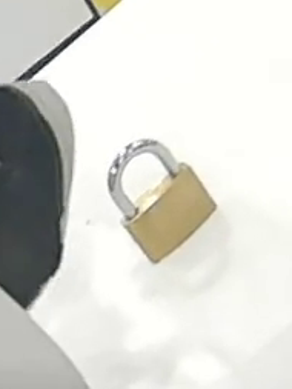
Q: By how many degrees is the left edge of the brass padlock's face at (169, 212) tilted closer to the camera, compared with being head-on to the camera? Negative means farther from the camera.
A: 27
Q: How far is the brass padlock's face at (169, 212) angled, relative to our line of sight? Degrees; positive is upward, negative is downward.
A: -14
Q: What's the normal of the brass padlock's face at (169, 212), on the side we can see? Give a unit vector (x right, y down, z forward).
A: (0.42, 0.19, -0.89)
